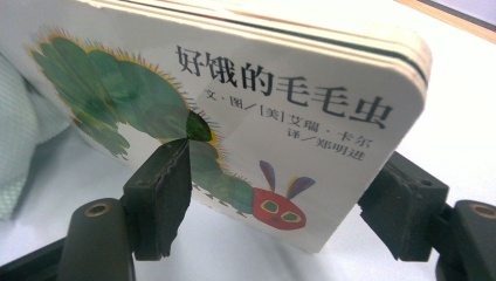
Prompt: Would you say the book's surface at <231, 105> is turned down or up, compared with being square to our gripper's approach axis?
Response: down

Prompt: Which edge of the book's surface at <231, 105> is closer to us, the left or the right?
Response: the right edge

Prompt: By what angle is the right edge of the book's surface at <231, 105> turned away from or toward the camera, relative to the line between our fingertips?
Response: 27° toward the camera

